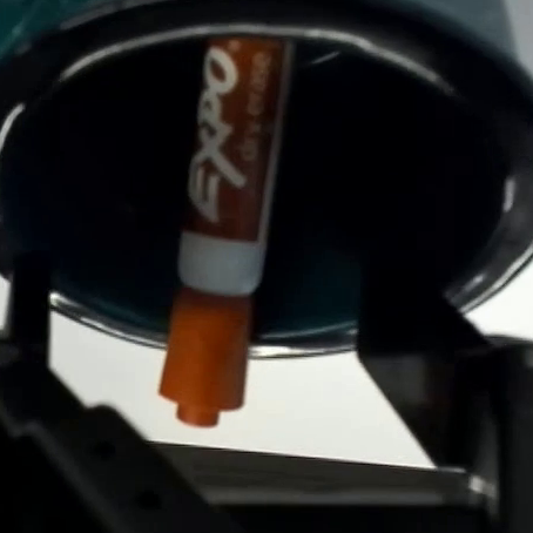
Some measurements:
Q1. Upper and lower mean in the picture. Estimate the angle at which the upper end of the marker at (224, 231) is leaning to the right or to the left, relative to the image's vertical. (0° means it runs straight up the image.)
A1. to the right by 7 deg

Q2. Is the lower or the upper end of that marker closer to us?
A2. the upper end

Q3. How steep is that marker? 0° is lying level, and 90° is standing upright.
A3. 43 deg

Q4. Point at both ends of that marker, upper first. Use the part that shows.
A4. (250, 35) and (199, 427)

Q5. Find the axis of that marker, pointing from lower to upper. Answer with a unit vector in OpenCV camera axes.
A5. [0.14, -0.96, -0.23]

